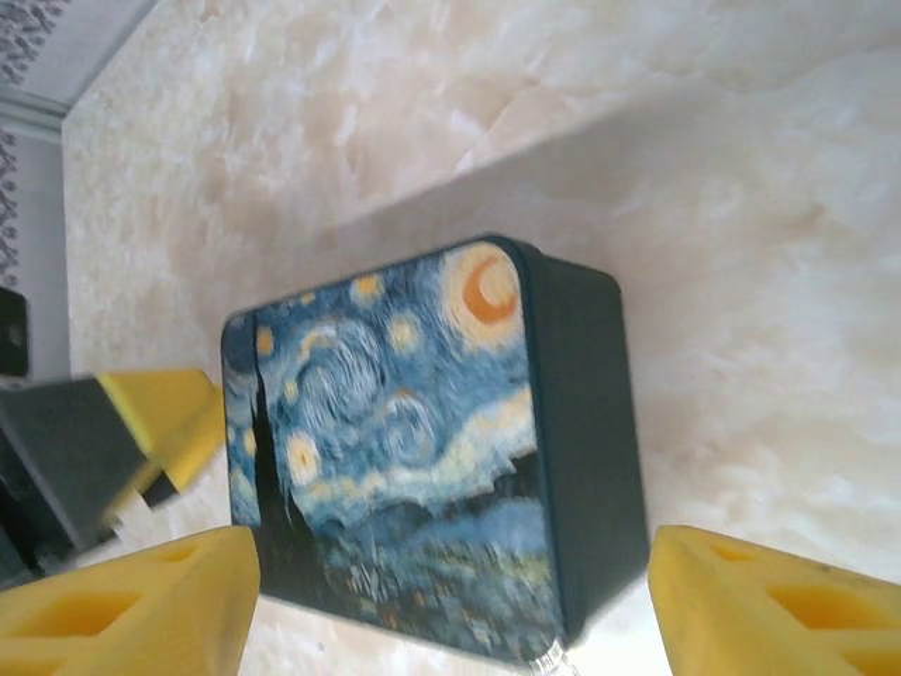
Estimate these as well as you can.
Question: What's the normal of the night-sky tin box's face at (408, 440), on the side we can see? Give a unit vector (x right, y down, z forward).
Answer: x=-0.64, y=-0.01, z=-0.77

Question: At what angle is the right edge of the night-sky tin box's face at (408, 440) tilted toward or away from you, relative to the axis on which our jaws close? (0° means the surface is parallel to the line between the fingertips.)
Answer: 40° toward me

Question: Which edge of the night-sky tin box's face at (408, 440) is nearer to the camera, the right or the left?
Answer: the right edge

